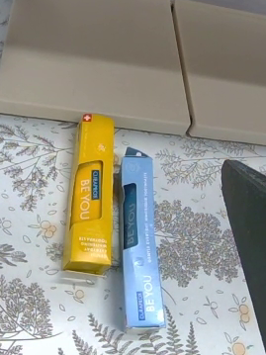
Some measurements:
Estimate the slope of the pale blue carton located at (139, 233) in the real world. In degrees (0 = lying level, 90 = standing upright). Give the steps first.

Ends: upper (136, 147); lower (144, 330)
Axis, lower to upper (right, down, forward): x=-0.03, y=-0.89, z=0.45
Up: x=0.27, y=-0.44, z=-0.85
Result: 0 degrees

